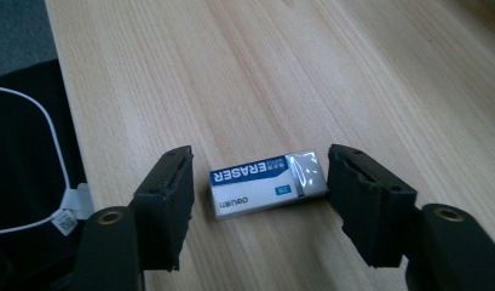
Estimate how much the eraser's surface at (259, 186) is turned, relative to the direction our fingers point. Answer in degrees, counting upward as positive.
37

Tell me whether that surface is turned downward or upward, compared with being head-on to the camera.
Up.

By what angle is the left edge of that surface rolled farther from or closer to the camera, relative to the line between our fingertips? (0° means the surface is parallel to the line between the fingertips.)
0°.

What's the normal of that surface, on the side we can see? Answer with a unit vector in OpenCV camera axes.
x=0.05, y=-0.33, z=-0.94

